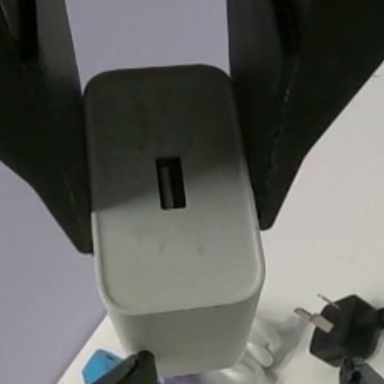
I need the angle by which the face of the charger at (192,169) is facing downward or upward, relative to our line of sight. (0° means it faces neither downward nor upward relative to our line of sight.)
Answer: Up by 33°
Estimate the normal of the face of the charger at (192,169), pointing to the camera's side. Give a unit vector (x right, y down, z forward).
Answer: x=-0.02, y=-0.51, z=-0.86
